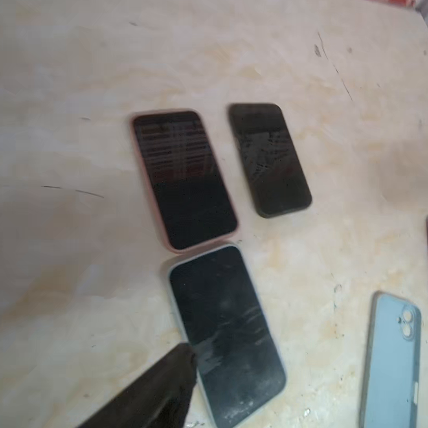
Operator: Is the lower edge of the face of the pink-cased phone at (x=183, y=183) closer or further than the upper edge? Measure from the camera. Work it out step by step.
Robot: Normal (right, down, forward): [0.09, -0.30, -0.95]
Result: closer
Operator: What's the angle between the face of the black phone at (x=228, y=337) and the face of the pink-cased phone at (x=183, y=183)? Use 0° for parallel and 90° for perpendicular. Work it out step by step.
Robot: Normal (right, down, forward): [0.08, -0.30, -0.95]
Other normal: [0.09, -0.30, -0.95]
Result: 0 degrees
